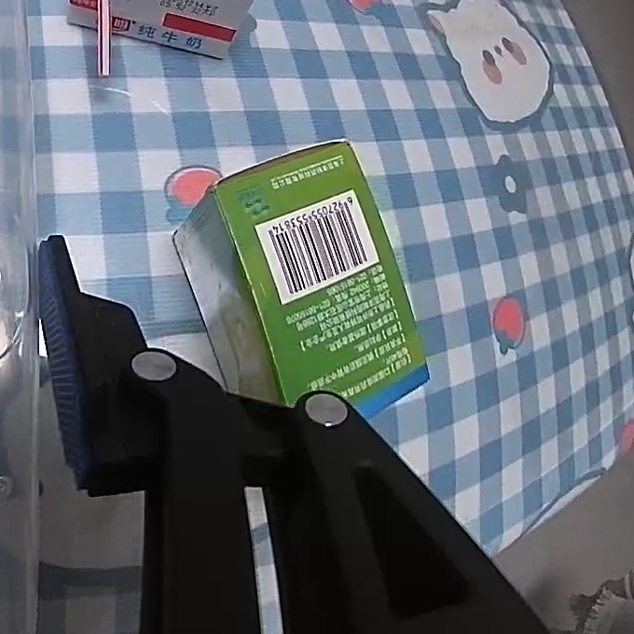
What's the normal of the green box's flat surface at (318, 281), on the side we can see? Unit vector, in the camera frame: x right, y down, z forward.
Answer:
x=0.48, y=-0.13, z=-0.87
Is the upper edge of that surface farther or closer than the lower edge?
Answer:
Farther
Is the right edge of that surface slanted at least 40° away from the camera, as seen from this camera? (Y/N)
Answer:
N
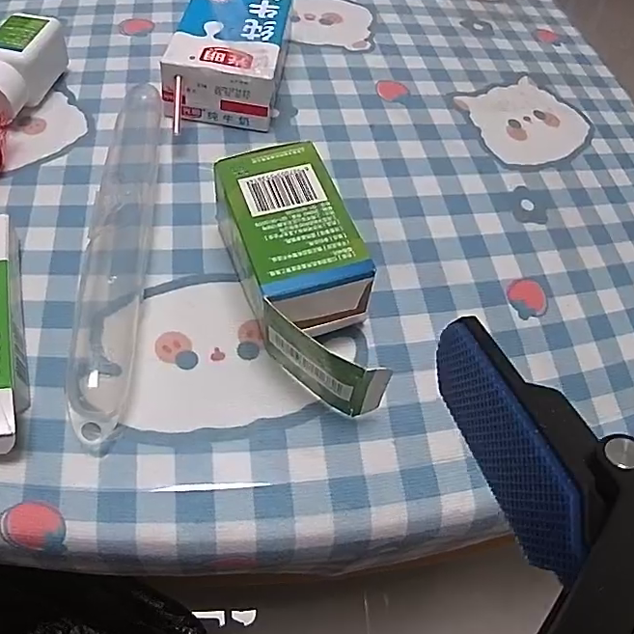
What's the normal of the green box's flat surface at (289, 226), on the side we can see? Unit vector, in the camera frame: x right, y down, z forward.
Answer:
x=0.13, y=-0.47, z=-0.87
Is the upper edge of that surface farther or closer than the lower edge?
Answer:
Farther
